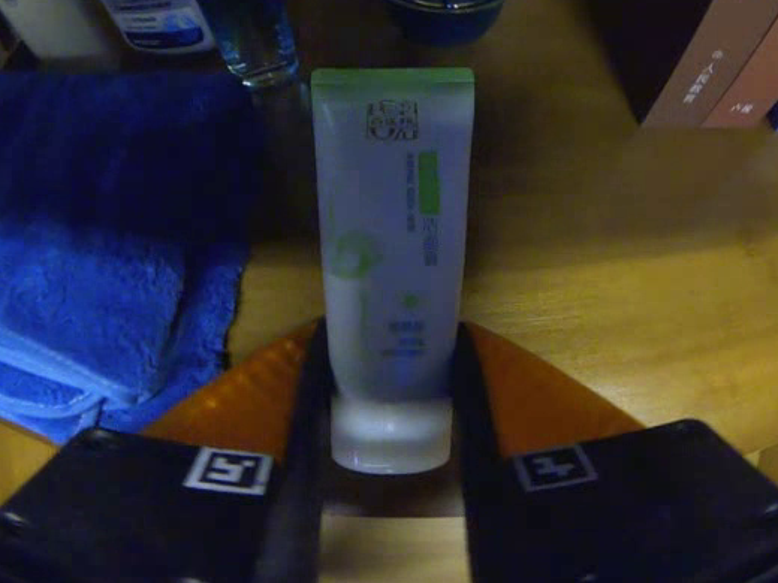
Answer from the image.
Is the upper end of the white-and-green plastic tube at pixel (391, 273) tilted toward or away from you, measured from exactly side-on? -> Toward
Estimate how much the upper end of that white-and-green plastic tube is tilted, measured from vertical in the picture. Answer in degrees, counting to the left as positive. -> 1
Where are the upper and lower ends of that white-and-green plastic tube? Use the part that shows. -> (388, 67) and (394, 474)
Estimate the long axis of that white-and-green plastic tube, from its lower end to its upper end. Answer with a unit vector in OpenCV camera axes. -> [-0.01, -0.87, -0.49]
